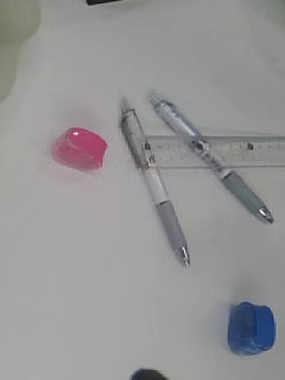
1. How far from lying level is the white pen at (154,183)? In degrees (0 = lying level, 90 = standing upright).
1°
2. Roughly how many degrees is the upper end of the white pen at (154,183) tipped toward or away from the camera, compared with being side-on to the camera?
7° away
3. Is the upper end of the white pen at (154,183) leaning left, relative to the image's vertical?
yes
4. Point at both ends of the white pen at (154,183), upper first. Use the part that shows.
(121,100) and (188,266)
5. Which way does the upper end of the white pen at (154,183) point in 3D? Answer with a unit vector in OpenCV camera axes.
[-0.37, -0.92, 0.12]
